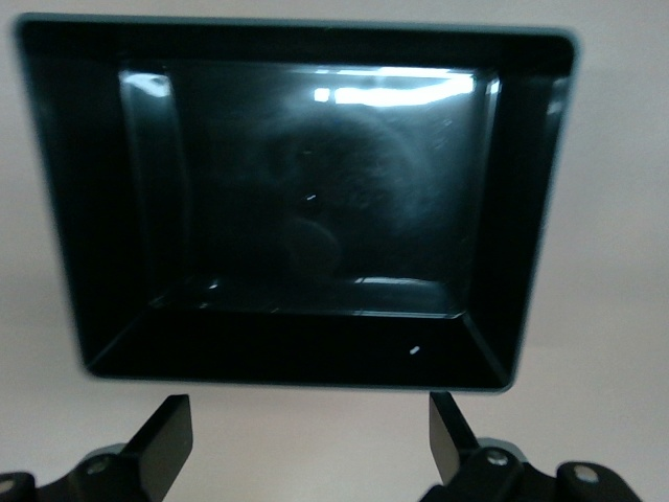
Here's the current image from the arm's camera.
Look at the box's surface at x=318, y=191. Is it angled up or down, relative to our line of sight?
Down.
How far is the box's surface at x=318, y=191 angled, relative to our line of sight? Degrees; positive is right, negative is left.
-4
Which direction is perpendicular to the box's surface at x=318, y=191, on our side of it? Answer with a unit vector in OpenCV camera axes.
(-0.04, 0.33, -0.94)
